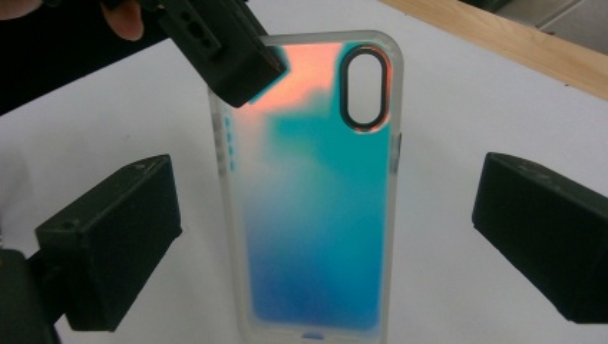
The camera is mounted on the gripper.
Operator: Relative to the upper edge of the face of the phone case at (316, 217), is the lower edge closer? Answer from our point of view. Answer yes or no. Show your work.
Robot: Normal (right, down, forward): (-0.13, 0.30, -0.94)
Result: no
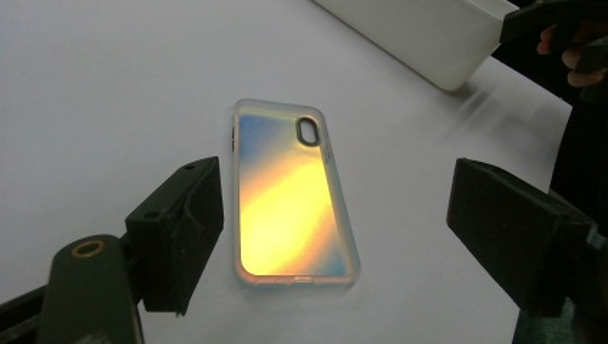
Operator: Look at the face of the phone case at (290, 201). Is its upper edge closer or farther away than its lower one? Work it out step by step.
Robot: Normal (right, down, forward): (0.29, -0.62, -0.73)
Result: farther away
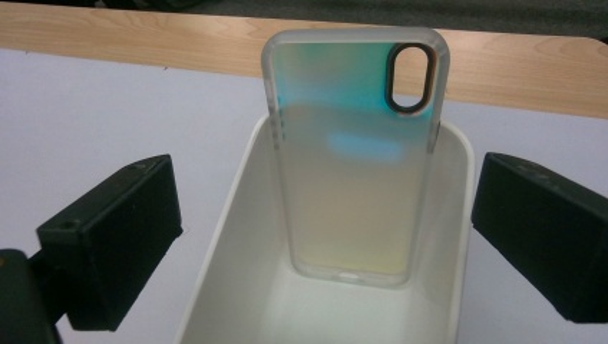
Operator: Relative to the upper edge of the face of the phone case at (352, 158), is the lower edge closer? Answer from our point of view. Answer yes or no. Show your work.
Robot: Normal (right, down, forward): (-0.20, 0.59, -0.78)
Result: no
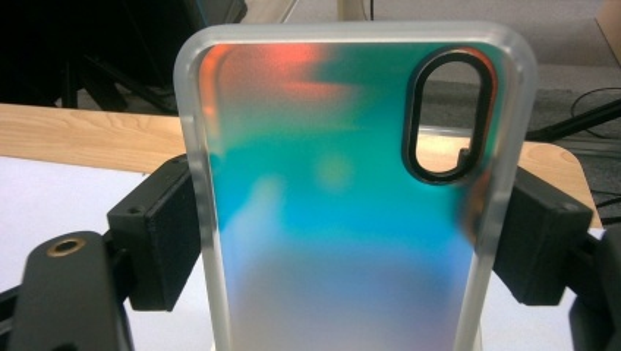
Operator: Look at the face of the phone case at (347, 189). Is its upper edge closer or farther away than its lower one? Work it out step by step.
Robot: Normal (right, down, forward): (-0.07, 0.39, -0.92)
Result: closer
